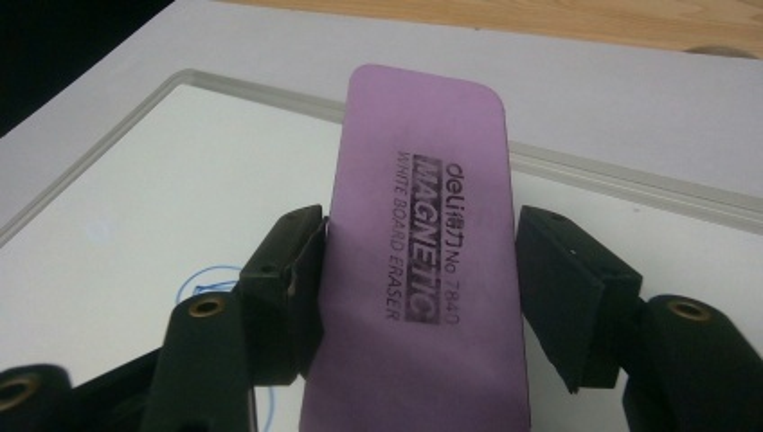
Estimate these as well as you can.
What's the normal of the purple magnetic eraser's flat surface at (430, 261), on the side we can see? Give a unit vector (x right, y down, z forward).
x=0.04, y=-0.38, z=-0.92
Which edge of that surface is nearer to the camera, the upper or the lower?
The lower edge
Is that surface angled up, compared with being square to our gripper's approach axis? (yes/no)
Yes
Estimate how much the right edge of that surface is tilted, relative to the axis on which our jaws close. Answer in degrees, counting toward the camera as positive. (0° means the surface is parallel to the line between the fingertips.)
-2
